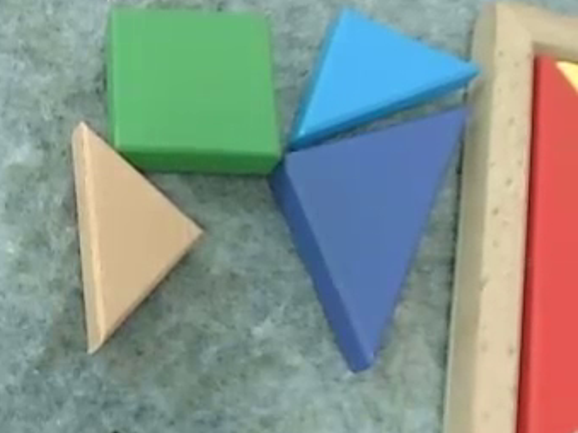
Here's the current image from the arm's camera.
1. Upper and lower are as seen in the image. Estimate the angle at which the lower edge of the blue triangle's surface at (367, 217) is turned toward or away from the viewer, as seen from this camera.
27 degrees toward the viewer
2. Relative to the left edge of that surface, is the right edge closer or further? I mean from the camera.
further
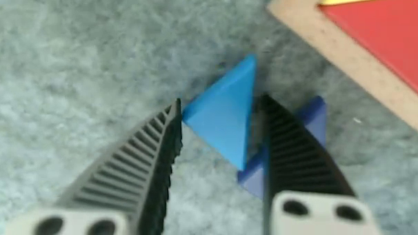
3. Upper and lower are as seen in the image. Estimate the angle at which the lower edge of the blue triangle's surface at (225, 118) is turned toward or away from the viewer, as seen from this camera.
34 degrees away from the viewer
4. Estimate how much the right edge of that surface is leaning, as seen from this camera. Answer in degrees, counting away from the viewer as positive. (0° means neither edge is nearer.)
4
